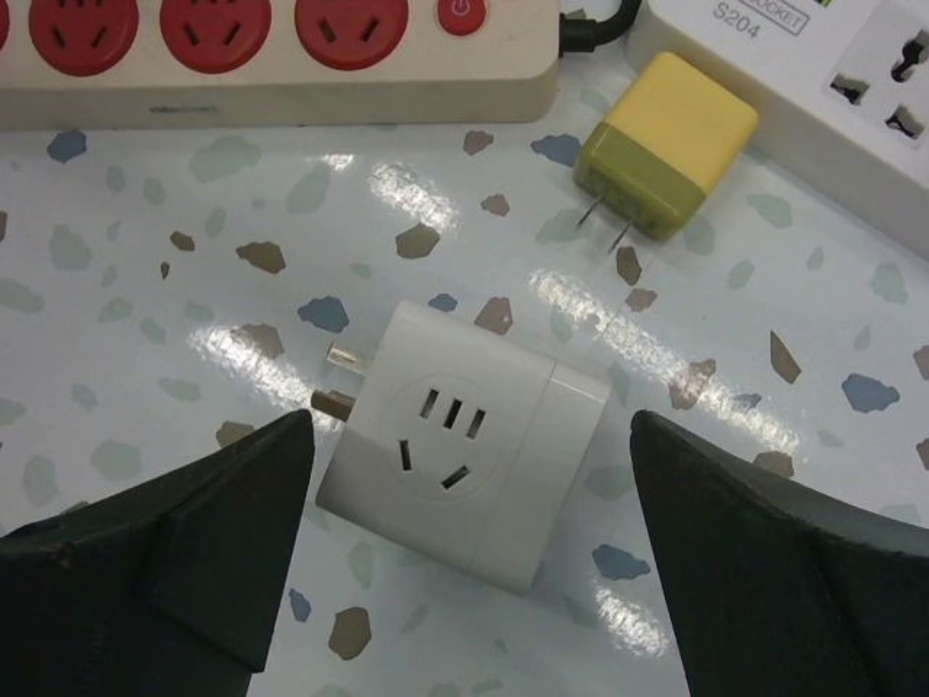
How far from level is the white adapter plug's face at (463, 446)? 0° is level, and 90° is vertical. 1°
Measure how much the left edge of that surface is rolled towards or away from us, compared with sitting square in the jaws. away by 5°
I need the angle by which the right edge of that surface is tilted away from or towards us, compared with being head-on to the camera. towards by 6°
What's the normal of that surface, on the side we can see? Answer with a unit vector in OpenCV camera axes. x=-0.10, y=-0.05, z=-0.99
